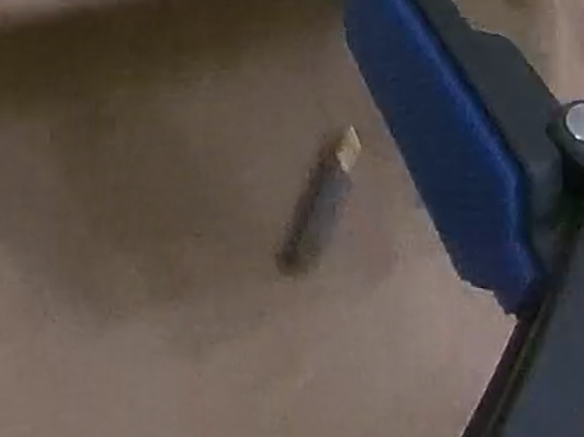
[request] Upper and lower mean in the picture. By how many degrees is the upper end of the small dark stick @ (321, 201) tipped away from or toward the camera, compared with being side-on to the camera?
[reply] 6 degrees away from the camera
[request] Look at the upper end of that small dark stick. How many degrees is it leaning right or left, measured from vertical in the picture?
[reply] 22 degrees right
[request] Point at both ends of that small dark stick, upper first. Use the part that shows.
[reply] (350, 126) and (290, 275)
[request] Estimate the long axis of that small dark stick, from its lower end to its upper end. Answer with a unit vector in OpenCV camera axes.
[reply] [0.35, -0.93, 0.08]
